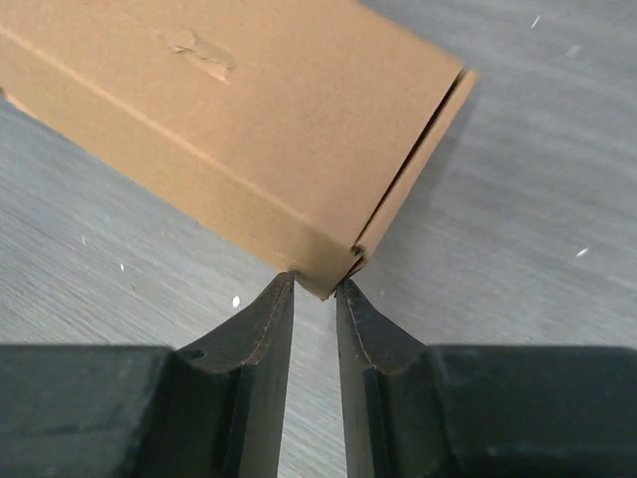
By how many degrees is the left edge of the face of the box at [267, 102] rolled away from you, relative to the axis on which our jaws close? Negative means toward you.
-5
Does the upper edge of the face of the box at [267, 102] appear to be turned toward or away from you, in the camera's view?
Away
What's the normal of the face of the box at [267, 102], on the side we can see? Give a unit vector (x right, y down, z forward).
(0.09, -0.24, -0.97)
